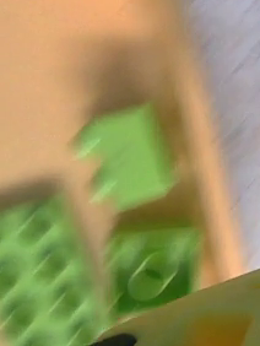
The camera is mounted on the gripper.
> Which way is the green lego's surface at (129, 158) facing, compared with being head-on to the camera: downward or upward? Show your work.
Normal (right, down, forward): x=-0.16, y=0.23, z=-0.96
Result: downward
